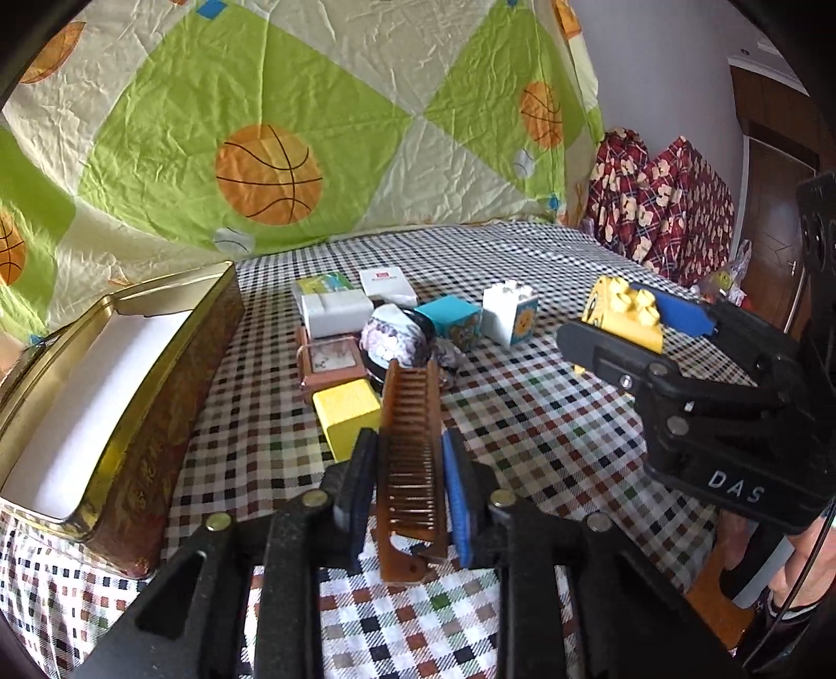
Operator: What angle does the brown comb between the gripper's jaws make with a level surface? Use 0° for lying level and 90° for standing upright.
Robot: 9 degrees
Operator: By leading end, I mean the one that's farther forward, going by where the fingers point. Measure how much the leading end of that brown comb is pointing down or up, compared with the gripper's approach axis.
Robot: 29 degrees up
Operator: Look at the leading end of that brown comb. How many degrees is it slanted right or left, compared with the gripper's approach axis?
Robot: 2 degrees right
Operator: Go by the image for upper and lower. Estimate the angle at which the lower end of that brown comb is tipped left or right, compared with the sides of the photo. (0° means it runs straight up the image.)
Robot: 1 degree left
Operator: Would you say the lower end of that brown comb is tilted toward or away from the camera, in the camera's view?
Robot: Toward the camera
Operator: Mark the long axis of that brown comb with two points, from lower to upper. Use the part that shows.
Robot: (408, 584) and (413, 360)
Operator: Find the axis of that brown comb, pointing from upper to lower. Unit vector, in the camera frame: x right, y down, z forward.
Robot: (0.00, 0.66, -0.75)
